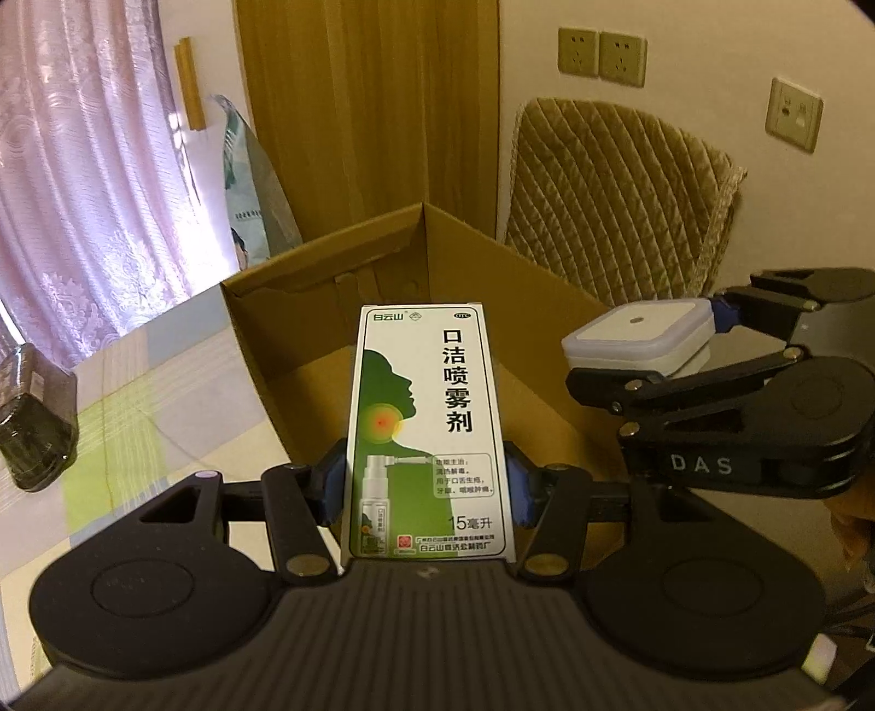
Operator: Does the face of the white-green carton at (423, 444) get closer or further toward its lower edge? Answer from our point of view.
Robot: Closer
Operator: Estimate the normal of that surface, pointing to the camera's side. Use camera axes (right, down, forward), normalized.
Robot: x=0.02, y=-0.63, z=-0.78
